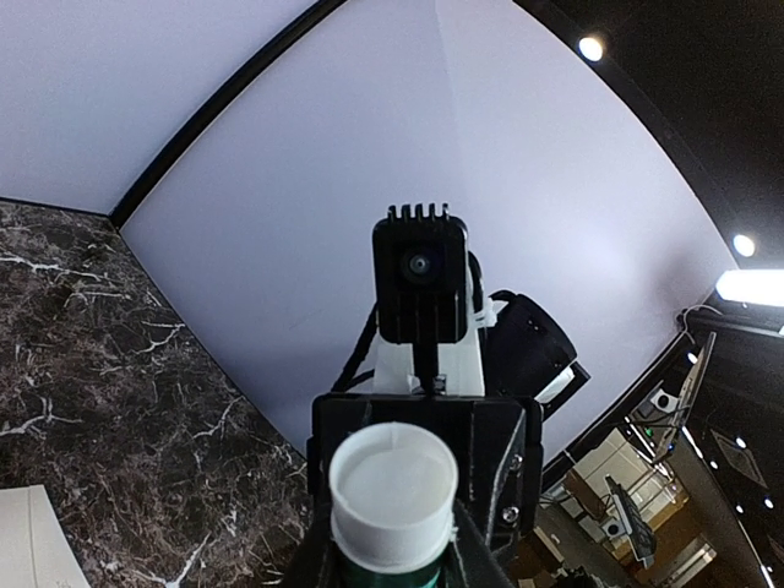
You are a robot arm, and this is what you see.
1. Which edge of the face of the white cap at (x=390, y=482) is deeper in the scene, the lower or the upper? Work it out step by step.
Normal (right, down, forward): (0.02, -0.68, -0.73)
Result: upper
